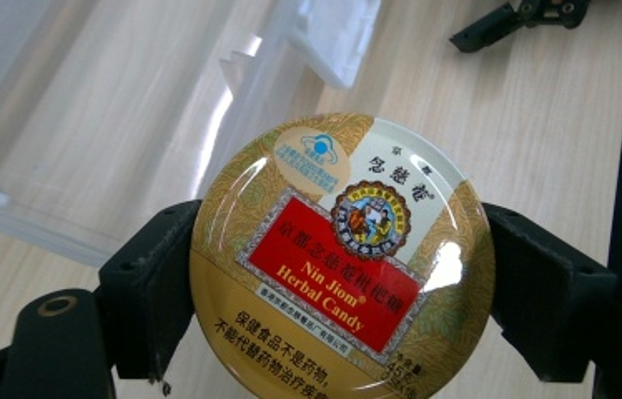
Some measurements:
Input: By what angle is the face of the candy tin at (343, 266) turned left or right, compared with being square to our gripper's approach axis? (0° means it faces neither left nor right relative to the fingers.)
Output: 0 degrees
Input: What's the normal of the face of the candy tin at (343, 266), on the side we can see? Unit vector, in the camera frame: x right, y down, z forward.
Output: (0.02, -0.10, -0.99)
